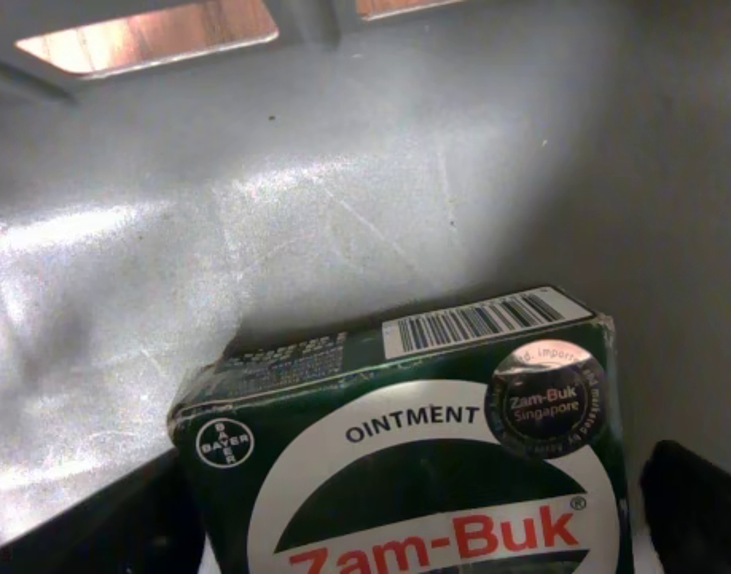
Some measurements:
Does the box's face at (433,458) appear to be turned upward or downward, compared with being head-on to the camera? downward
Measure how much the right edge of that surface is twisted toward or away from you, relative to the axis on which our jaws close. 3 deg away from me
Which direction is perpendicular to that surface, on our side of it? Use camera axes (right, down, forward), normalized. x=-0.06, y=0.14, z=-0.99
